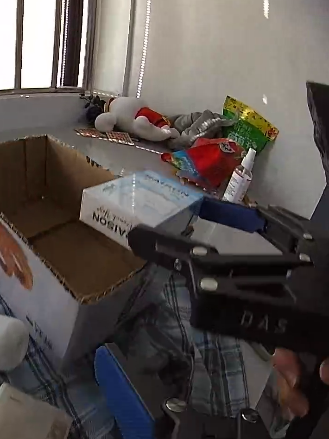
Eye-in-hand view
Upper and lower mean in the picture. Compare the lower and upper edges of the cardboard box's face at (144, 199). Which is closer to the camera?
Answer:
lower
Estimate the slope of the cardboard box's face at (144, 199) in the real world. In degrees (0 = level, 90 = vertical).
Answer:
4°
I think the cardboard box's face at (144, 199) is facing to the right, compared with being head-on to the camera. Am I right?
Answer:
yes
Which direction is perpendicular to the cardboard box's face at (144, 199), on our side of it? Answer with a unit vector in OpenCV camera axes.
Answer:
x=0.29, y=-0.85, z=-0.45
